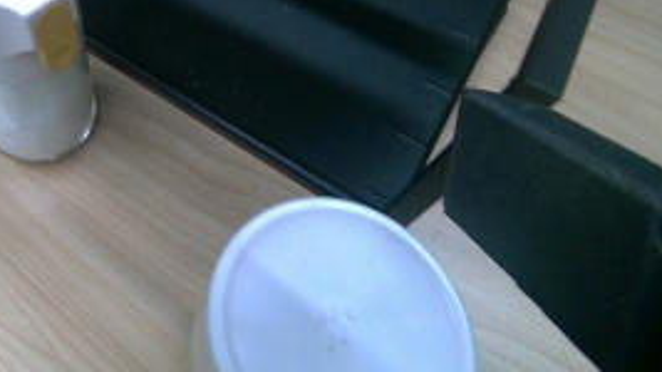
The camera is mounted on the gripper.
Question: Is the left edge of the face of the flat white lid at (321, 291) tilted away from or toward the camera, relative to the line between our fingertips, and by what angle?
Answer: 1 deg toward the camera

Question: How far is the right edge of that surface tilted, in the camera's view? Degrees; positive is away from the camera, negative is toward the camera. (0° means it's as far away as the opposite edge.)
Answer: 17

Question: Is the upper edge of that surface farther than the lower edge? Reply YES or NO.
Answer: YES

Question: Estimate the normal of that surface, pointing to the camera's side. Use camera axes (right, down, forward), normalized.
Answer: (0.30, -0.39, -0.87)

